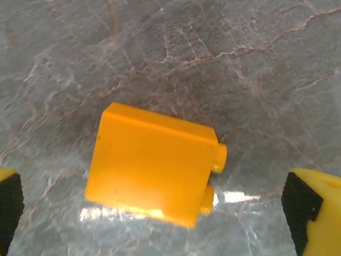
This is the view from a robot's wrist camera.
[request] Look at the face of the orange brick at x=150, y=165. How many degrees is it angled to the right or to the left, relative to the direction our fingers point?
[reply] left by 6 degrees
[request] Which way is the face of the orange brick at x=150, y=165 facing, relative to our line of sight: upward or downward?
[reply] down
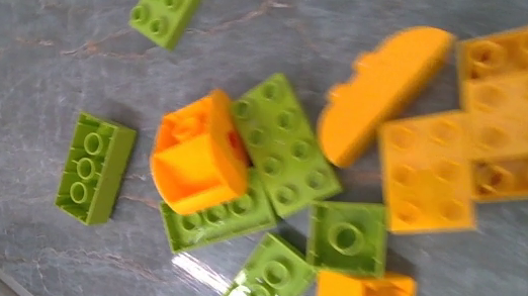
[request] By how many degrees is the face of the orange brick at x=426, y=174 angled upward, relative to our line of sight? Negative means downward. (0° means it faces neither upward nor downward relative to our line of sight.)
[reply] 3
